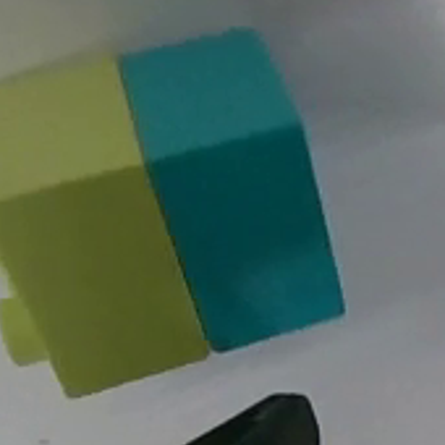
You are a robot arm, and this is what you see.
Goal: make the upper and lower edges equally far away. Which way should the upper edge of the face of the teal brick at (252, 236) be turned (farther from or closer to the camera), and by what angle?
turn it farther from the camera by 29°

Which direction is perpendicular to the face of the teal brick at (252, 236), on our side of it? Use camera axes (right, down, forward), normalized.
(0.18, 0.46, -0.87)

